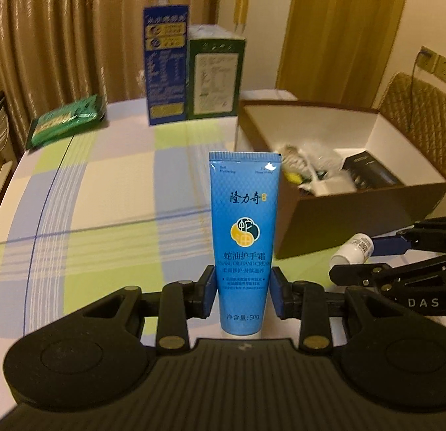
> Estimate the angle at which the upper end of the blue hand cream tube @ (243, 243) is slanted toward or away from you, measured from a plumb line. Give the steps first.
Ends: upper (243, 152); lower (243, 335)
Axis, lower to upper (right, down, forward): (-0.02, -0.96, -0.28)
Up: (0.05, -0.64, -0.77)
Result: away by 33°
